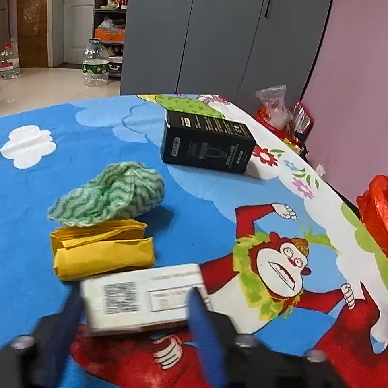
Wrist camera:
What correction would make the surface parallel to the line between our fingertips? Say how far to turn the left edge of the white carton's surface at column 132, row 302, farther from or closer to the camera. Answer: turn it 3° farther from the camera
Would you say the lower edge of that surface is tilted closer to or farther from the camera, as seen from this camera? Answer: closer to the camera
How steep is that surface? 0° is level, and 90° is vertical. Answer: 6°
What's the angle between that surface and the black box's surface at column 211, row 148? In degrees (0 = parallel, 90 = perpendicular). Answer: 80°
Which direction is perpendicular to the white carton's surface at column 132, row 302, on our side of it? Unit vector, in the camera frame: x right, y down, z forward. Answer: [0.26, -0.64, -0.72]
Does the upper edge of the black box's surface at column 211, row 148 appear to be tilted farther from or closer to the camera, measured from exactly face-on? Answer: closer to the camera
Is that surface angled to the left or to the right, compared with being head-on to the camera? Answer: to the right
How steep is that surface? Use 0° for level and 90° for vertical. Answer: 87°
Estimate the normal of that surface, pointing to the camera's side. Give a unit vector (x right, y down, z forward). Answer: [0.11, 0.64, -0.76]
